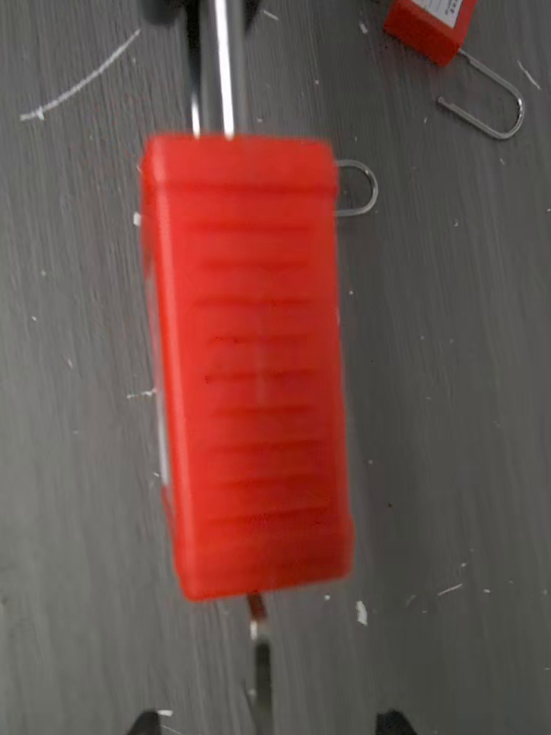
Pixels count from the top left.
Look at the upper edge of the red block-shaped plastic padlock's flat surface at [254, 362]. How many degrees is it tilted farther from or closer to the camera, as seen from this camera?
2 degrees farther
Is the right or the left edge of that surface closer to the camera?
left
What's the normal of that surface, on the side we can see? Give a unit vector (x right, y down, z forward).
(0.24, -0.03, -0.97)
